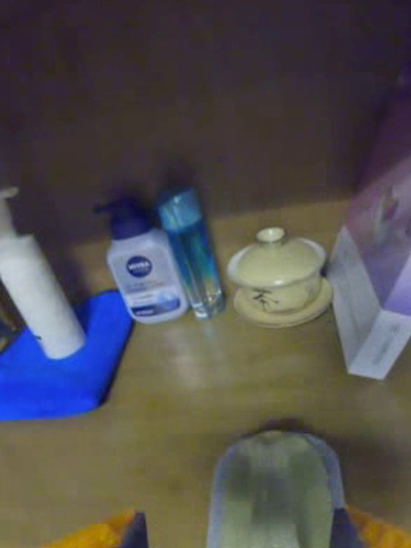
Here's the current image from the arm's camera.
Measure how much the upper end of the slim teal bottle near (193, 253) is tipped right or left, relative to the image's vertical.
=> 17° left
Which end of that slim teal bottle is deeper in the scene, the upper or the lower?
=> lower
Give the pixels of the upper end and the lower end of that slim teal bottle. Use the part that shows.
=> (173, 190) and (213, 317)
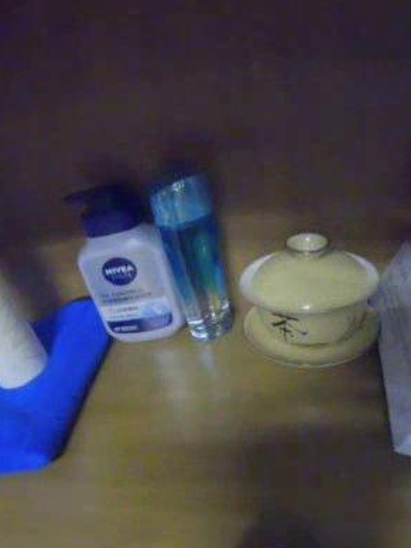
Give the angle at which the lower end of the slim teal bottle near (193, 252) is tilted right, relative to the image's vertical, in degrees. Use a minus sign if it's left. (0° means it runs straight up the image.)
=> 13
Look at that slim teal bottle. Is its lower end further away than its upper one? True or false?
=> true
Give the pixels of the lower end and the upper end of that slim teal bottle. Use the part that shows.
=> (213, 338) and (174, 168)
